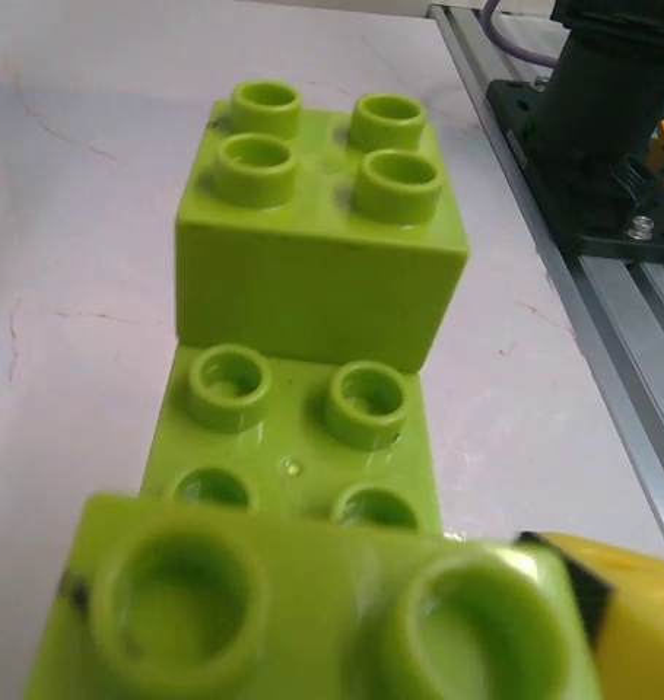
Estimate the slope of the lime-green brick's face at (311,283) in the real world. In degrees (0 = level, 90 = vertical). 86 degrees
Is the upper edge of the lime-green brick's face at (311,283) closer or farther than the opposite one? closer
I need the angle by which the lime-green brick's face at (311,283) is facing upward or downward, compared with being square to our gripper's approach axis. 16 degrees down
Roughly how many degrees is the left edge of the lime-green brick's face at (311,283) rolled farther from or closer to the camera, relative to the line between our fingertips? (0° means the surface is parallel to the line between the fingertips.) 7 degrees farther
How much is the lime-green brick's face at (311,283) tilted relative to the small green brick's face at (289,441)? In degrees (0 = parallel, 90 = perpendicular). 82 degrees
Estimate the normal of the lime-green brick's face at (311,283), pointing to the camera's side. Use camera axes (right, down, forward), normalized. (0.00, 0.67, -0.74)
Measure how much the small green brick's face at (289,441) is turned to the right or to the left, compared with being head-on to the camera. 8 degrees right
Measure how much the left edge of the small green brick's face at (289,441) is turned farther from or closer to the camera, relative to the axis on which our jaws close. 4 degrees closer
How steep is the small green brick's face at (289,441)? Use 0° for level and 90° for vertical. 4 degrees
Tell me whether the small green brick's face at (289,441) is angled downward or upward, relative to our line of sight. up
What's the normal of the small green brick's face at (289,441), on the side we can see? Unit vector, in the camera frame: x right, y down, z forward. (0.18, -0.64, -0.75)
